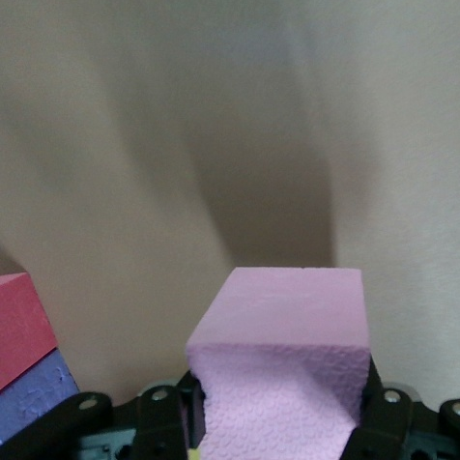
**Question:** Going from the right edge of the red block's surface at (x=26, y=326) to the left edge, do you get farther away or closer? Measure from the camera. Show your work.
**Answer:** Normal (right, down, forward): x=0.91, y=-0.14, z=-0.39
Result: Closer

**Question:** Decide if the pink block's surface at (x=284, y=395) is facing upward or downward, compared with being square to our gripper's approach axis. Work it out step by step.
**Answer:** Normal (right, down, forward): x=-0.23, y=0.28, z=-0.93
Fingers: x=0.22, y=-0.08, z=0.97
Result: Down

